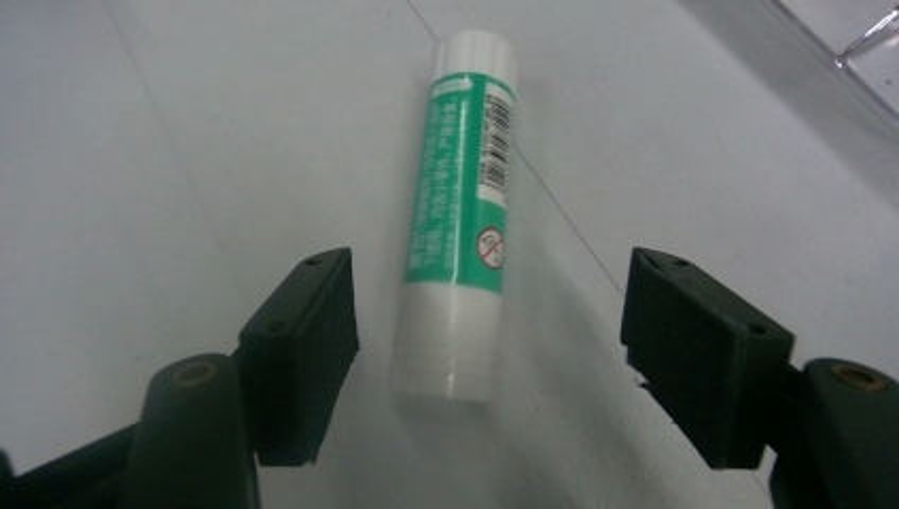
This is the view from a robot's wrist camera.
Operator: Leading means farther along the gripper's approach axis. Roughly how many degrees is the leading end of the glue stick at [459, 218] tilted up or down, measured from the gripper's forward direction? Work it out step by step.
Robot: Ends: upper [476, 31]; lower [444, 396]
Axis, lower to upper (right, down, forward): x=0.09, y=-0.96, z=0.26
Fingers: x=-0.01, y=-0.31, z=0.95
Result: 57° up.
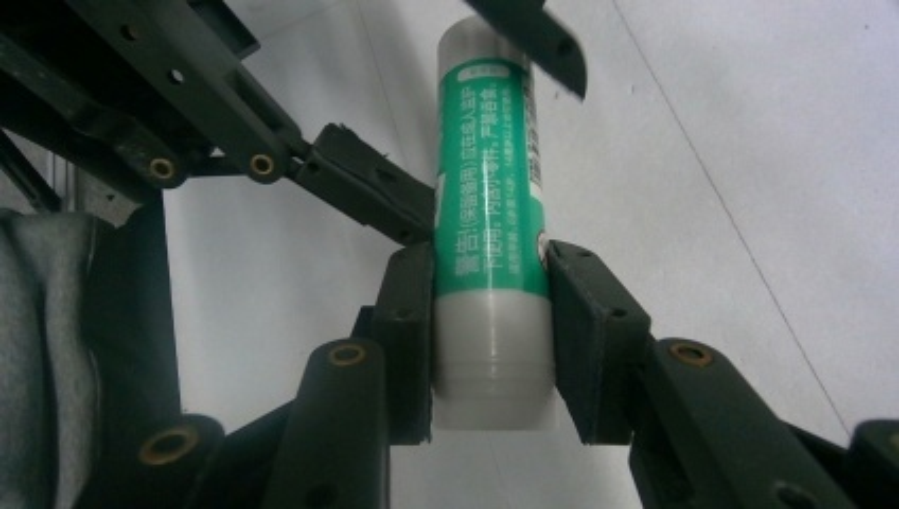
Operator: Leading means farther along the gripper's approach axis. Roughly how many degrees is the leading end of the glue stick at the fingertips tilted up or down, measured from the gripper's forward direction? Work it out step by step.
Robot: Ends: upper [477, 17]; lower [497, 428]
Axis, lower to upper (right, down, forward): x=-0.02, y=-0.95, z=0.32
Fingers: x=-0.01, y=-0.31, z=0.95
Result: 53° up.
